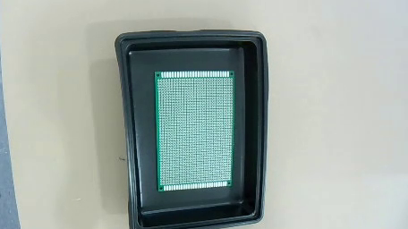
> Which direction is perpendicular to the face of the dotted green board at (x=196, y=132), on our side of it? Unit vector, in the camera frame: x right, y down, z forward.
[0.29, 0.12, -0.95]
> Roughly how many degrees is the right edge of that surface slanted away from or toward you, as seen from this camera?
away by 15°
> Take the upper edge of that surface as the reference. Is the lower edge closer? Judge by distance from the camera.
nope
